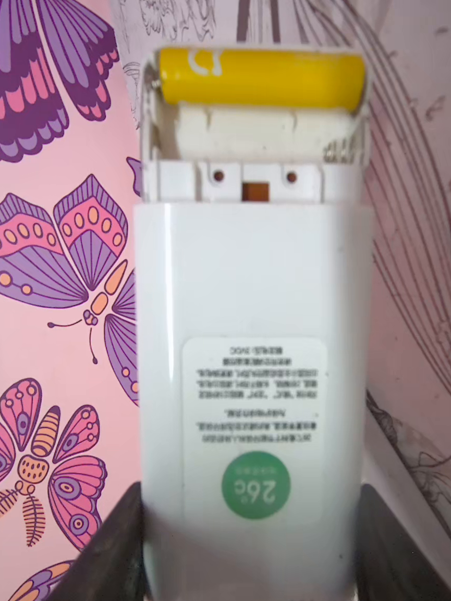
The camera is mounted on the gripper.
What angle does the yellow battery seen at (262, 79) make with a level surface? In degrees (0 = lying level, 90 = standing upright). 61°
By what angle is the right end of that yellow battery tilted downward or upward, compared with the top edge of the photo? 4° down
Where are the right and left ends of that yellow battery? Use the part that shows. (364, 86) and (158, 72)
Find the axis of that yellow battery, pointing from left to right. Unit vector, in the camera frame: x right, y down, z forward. x=1.00, y=0.04, z=-0.03
